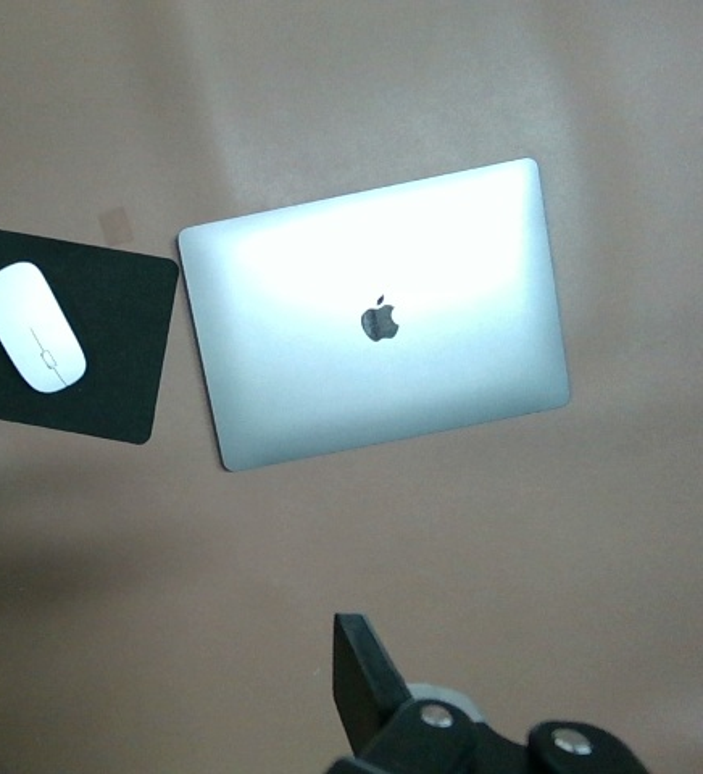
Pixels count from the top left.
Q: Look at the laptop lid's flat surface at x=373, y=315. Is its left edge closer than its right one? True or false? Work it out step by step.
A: Normal (right, down, forward): (0.23, 0.10, -0.97)
Result: true
